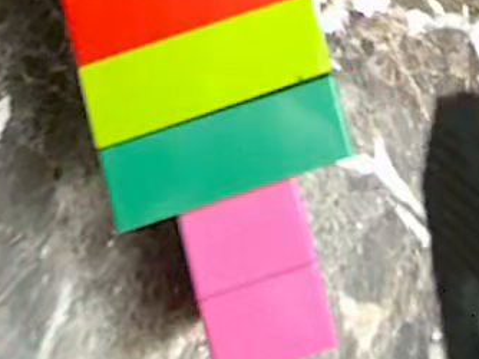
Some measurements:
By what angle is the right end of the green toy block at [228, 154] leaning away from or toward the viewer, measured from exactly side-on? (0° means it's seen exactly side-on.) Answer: 2 deg away
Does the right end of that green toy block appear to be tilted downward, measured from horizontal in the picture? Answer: no
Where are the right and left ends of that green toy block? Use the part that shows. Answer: [345, 113] and [108, 196]
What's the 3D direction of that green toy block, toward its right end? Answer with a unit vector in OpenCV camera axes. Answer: [0.96, -0.29, 0.04]
